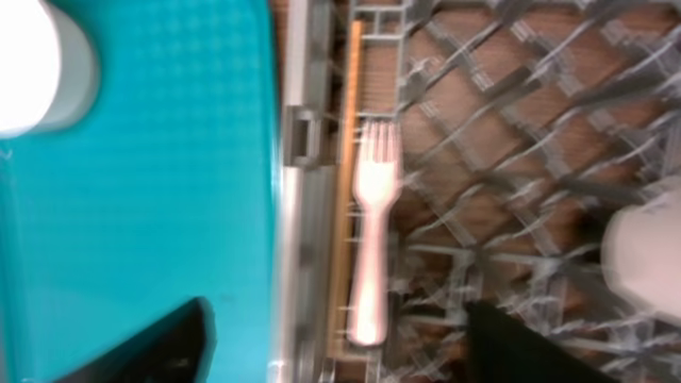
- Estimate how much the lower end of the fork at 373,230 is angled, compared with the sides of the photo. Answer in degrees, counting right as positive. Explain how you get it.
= Ends: lower 366,345; upper 379,122
Result: -3
